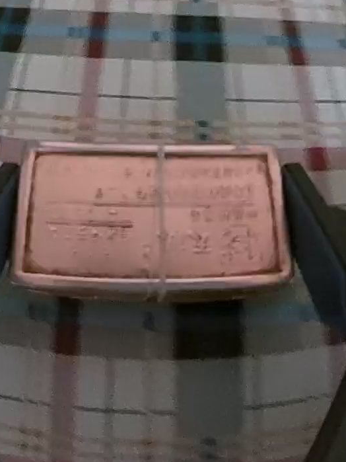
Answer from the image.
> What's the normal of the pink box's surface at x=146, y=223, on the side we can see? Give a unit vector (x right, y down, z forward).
x=0.09, y=-0.21, z=-0.97
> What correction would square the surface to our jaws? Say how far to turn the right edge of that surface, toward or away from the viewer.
turn it 1° toward the viewer
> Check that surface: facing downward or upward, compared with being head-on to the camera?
upward
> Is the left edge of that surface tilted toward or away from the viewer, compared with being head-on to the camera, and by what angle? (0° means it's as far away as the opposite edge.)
2° toward the viewer
